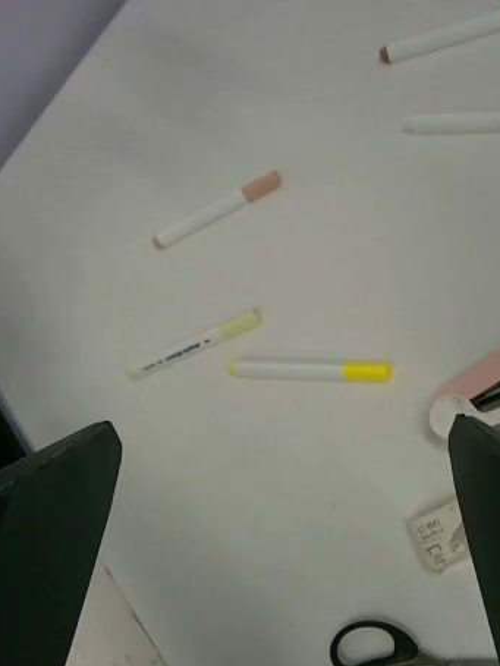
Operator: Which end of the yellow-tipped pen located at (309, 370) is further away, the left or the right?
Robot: Left.
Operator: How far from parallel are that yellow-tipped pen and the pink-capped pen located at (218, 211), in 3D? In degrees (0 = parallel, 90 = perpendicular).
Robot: 24 degrees.
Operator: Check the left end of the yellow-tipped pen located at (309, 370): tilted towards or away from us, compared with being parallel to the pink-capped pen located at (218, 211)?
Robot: Away.
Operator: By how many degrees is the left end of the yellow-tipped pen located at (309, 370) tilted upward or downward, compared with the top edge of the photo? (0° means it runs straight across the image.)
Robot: Up by 2 degrees.
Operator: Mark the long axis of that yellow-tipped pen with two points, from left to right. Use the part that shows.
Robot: (226, 367) and (393, 373)
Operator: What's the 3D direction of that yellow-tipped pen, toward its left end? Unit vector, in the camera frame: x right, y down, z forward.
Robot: x=-0.83, y=0.00, z=0.56
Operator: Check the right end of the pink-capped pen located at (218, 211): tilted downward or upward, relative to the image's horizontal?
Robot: Up.
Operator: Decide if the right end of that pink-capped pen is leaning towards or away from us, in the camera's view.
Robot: Towards.
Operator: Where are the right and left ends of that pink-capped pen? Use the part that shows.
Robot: (281, 176) and (154, 246)
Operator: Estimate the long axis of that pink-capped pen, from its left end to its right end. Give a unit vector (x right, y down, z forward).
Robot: x=0.83, y=-0.39, z=-0.40
